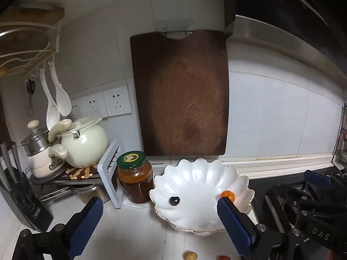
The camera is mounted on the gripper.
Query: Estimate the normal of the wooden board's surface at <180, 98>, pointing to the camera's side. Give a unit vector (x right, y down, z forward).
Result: (-0.05, 0.33, -0.94)
